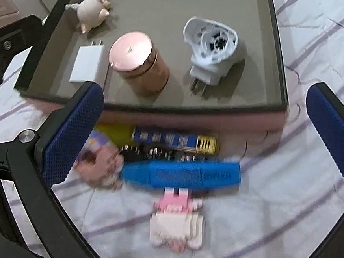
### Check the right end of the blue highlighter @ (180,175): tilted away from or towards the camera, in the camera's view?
Towards

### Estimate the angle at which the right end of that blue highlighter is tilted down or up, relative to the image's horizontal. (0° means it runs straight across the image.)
Down by 1°

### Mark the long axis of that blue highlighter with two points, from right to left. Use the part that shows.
(240,174) and (121,171)

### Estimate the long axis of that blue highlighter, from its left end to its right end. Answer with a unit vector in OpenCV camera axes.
x=0.94, y=-0.03, z=-0.34

